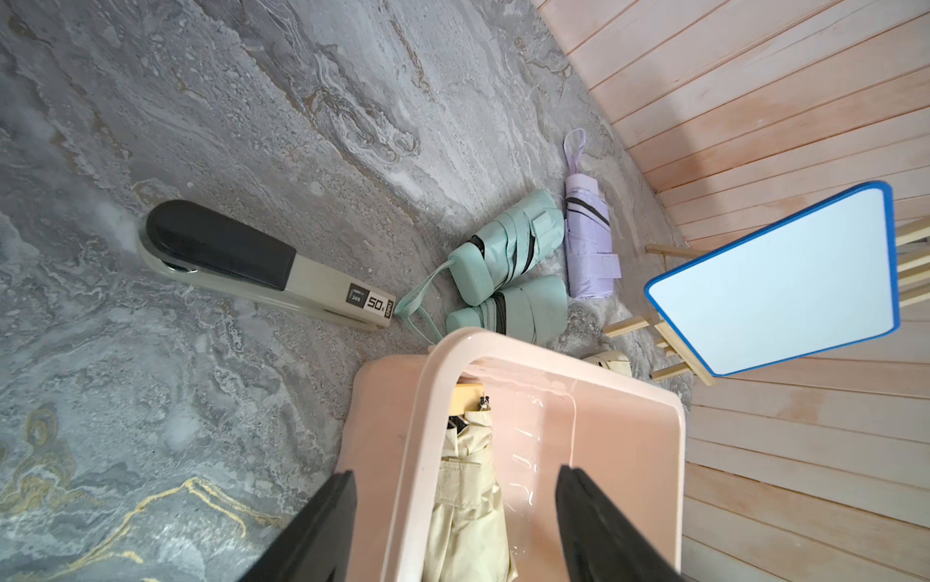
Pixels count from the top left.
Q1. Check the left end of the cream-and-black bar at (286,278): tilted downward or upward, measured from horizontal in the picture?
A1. Upward

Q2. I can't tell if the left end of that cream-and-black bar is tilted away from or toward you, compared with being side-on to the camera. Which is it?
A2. Toward me

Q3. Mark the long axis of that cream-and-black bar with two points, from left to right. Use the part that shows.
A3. (142,225) and (391,316)

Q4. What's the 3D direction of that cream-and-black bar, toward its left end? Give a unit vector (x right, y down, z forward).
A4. [-0.64, -0.32, -0.70]

